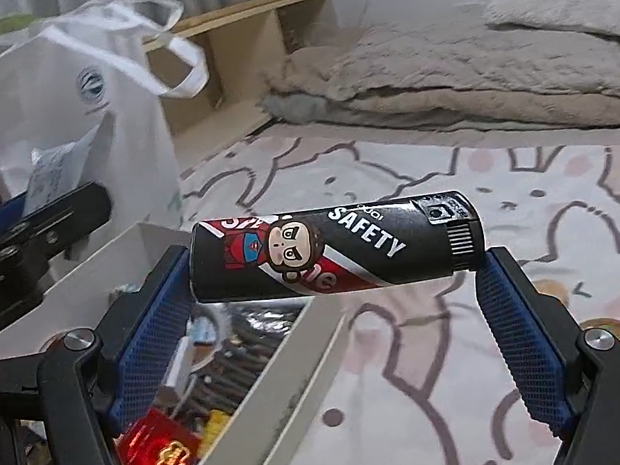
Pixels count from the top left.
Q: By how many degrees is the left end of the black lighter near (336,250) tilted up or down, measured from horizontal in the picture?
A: down by 9°
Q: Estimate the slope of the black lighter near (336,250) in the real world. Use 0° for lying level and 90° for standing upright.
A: 5°
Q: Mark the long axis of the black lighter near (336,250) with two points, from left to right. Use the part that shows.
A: (189,269) and (481,223)
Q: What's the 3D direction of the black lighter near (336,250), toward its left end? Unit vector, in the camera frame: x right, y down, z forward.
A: [-0.99, 0.15, 0.04]
